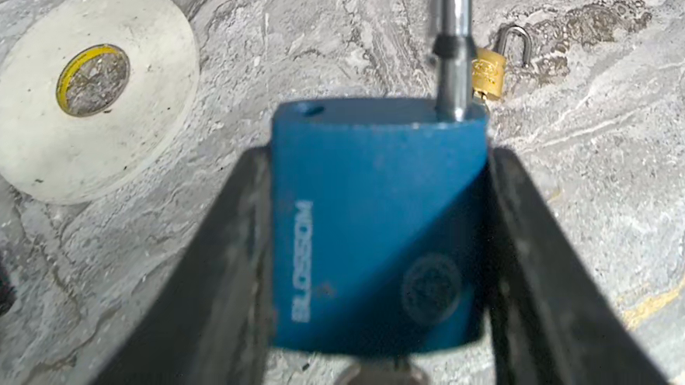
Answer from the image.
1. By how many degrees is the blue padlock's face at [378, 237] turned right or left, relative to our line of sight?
Left by 2°
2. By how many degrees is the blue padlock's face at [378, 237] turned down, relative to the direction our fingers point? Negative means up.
-33
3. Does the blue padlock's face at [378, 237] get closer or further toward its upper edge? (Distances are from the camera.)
Closer
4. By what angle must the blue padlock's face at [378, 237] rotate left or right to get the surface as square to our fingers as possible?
Turn it right by 2°
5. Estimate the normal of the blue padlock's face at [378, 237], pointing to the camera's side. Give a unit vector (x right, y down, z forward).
[-0.09, 0.37, -0.92]
